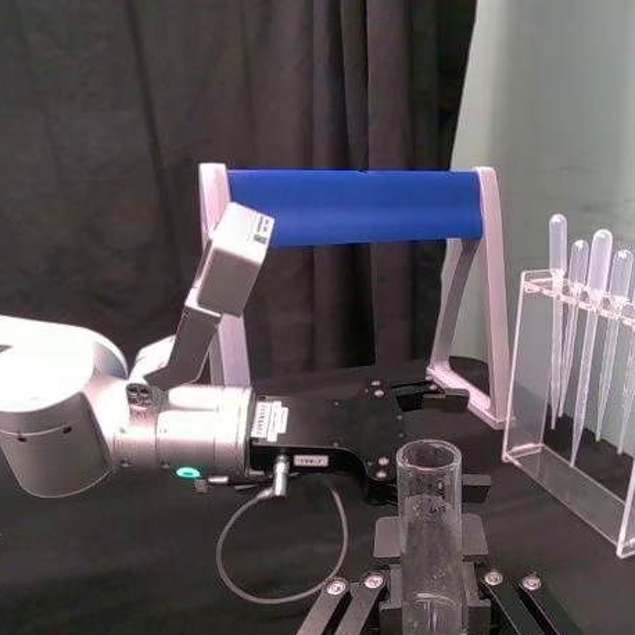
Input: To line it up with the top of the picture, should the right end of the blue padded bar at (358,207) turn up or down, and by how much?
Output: 0°
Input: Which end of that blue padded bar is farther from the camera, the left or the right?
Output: right
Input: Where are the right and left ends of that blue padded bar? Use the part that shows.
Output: (483,207) and (230,207)
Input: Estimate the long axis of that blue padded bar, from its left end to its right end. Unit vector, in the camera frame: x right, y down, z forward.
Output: [0.95, -0.09, 0.31]
